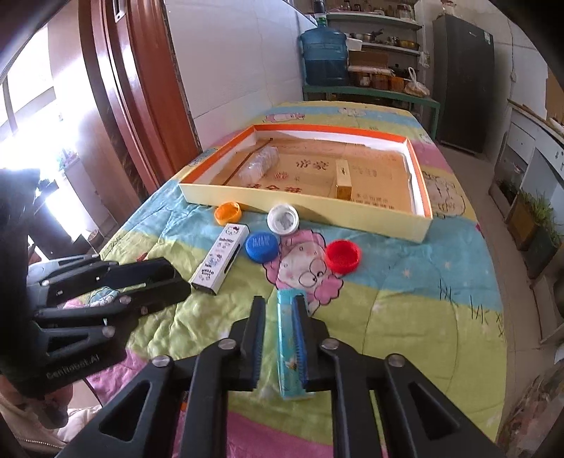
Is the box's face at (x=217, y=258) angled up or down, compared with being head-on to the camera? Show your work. Normal (right, down, forward): x=-0.16, y=-0.71, z=-0.68
Result: up
